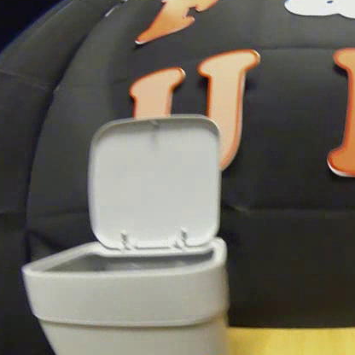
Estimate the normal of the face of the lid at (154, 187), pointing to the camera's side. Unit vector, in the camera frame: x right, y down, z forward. [-0.16, -0.01, -0.99]
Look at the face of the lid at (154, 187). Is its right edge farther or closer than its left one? closer
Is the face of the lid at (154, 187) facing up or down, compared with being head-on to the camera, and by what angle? 2 degrees down
